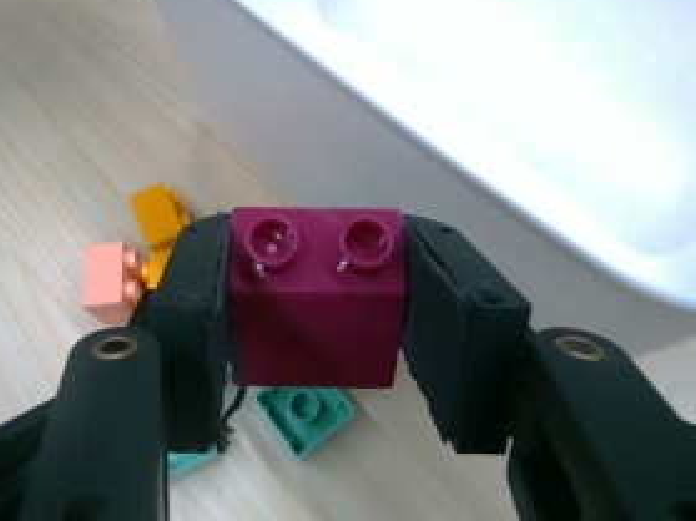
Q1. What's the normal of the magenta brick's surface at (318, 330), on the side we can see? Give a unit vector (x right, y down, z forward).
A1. (0.08, 0.58, -0.81)

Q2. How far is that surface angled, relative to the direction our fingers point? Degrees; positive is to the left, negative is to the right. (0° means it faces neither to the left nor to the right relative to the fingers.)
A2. 3

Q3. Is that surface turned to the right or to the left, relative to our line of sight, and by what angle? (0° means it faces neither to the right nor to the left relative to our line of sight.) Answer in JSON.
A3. {"direction": "right", "degrees": 2}

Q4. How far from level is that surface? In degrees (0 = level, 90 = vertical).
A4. 57°.

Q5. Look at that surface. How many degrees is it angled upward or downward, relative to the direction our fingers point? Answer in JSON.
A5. {"direction": "down", "degrees": 13}

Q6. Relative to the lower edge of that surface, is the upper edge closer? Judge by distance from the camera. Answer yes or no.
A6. Yes.

